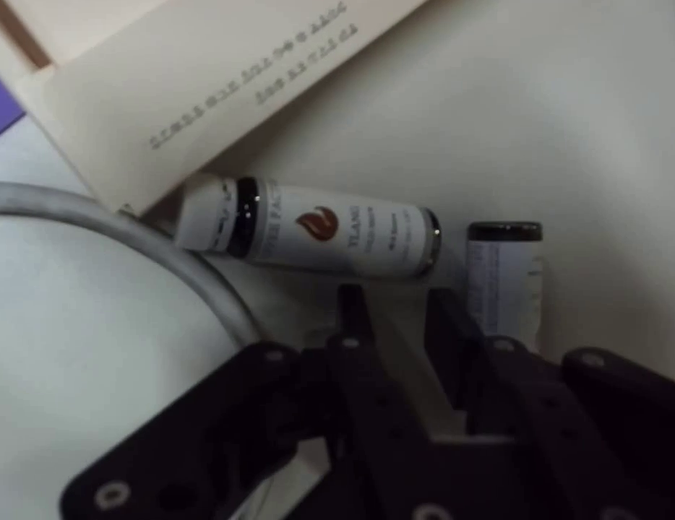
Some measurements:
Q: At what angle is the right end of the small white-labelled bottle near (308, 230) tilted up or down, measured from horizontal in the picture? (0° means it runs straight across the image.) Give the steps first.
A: Ends: right (439, 249); left (177, 211)
Result: 8° down.
